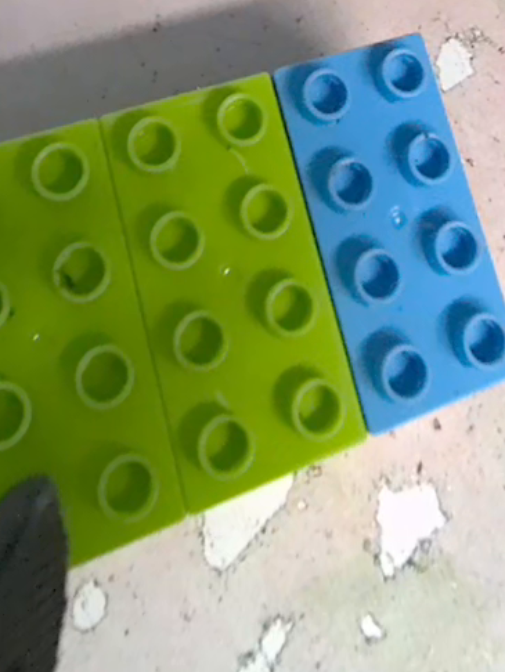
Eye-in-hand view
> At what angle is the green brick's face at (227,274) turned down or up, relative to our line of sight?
3° up
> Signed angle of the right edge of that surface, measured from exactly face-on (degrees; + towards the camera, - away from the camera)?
-7
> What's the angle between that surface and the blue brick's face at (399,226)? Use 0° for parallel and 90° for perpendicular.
0°
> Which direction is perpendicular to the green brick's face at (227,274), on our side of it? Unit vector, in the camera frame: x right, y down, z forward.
(0.14, 0.01, -0.99)
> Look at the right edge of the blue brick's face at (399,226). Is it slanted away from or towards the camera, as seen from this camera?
away
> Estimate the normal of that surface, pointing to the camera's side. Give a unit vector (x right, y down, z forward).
(0.15, 0.01, -0.99)
